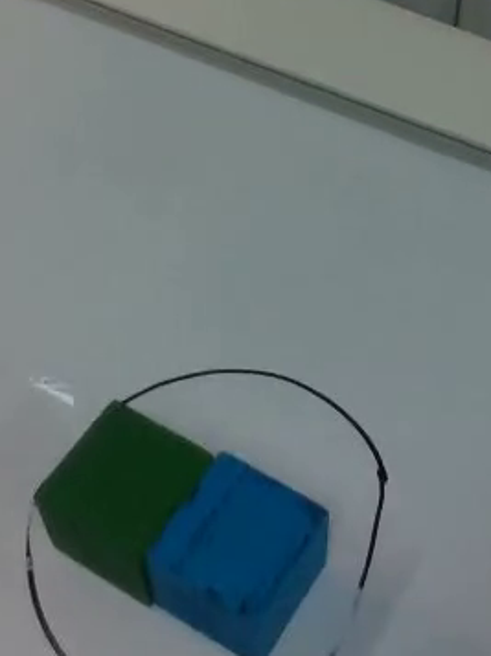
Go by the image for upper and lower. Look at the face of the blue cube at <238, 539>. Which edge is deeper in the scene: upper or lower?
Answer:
the upper edge
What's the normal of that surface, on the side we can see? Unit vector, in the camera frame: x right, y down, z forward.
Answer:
(-0.04, -0.55, -0.83)
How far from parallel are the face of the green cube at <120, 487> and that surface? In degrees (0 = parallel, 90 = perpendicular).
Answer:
1 deg
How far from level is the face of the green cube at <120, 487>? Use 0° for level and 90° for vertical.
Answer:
3 deg
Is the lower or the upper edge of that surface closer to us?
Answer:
the lower edge
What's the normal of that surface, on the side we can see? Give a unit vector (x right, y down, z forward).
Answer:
(-0.06, -0.55, -0.83)
